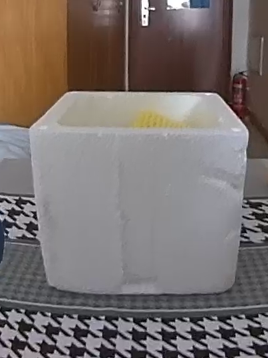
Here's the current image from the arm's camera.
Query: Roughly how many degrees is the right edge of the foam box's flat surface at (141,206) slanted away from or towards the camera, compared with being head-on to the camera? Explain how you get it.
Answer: Normal (right, down, forward): [-0.02, 0.38, -0.92]
Result: 0°
